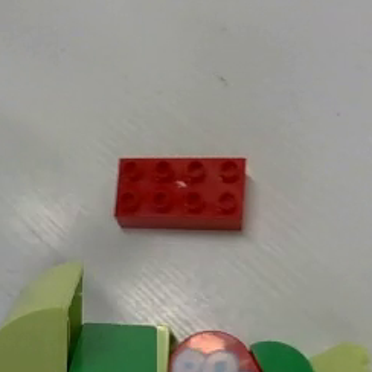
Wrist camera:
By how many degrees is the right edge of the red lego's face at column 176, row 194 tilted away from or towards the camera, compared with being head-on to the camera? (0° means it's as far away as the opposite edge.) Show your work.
Normal (right, down, forward): [-0.07, -0.36, -0.93]
Result: 5° towards
